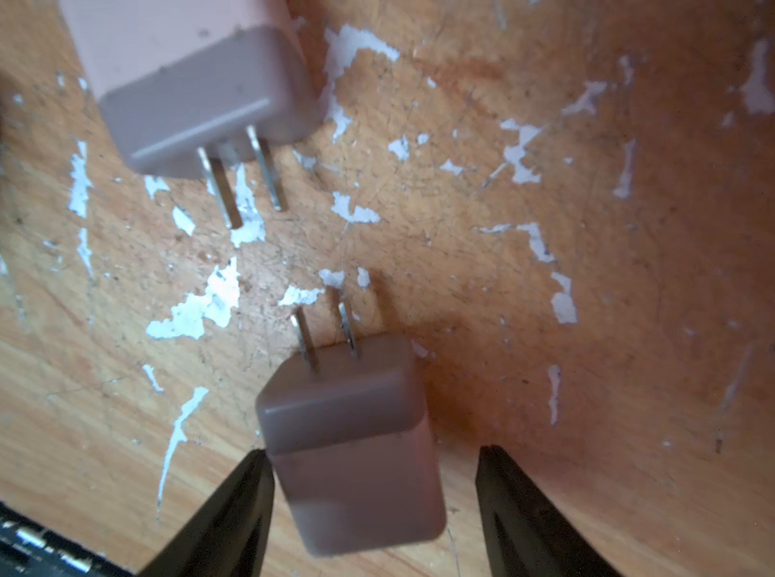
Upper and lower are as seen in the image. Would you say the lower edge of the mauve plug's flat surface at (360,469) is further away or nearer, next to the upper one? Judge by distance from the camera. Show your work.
Normal (right, down, forward): [-0.02, 0.25, -0.97]
Result: Further away.
